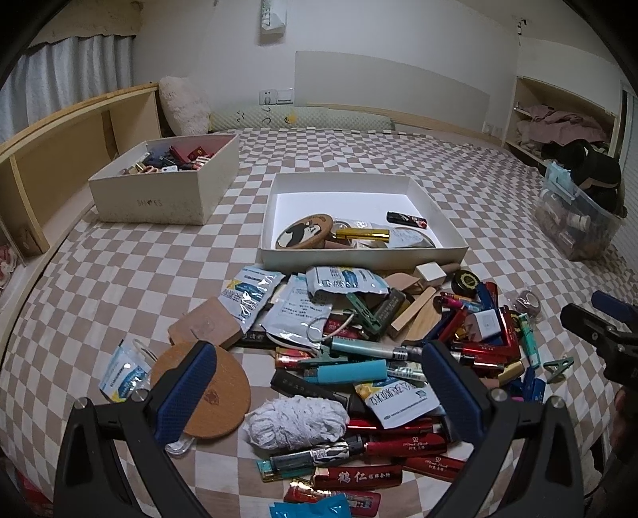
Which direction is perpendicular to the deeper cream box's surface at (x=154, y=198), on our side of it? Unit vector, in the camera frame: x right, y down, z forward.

(0.00, 0.67, -0.75)

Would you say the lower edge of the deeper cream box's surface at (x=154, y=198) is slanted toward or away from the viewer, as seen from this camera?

away

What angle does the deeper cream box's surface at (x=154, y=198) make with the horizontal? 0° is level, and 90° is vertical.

89°

